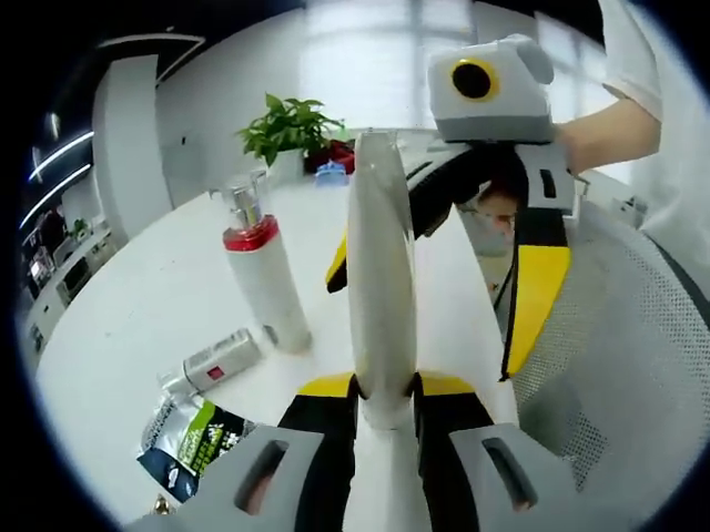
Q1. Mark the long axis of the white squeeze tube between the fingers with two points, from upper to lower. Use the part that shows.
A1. (x=373, y=132) and (x=390, y=428)

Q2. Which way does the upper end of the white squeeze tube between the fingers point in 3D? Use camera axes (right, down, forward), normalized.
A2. x=-0.09, y=-0.95, z=-0.30

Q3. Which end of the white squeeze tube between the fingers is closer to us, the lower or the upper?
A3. the upper end

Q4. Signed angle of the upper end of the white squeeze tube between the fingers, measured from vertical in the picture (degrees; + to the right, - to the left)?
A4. -3

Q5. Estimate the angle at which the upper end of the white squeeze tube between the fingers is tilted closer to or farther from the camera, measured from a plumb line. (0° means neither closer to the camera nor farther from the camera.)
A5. 16 deg farther from the camera

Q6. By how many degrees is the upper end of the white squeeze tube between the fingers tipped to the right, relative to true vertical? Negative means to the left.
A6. -3

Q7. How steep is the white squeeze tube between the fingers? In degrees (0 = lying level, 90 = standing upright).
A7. 74 deg

